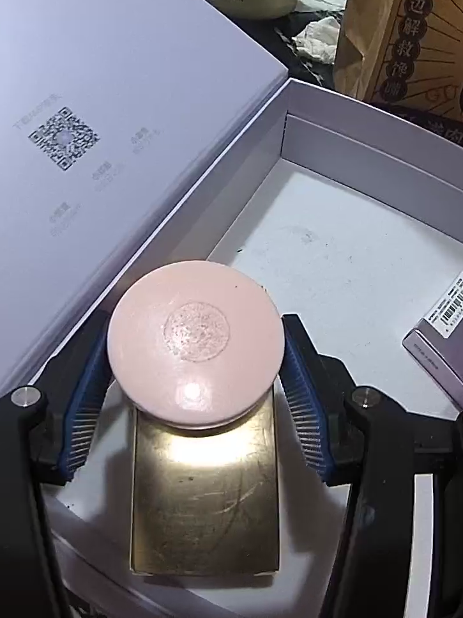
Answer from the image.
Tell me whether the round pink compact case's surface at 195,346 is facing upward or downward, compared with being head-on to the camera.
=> Up
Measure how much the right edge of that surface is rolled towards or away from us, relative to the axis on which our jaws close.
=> 2 deg towards
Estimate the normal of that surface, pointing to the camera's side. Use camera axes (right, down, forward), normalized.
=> x=0.07, y=-0.39, z=-0.92
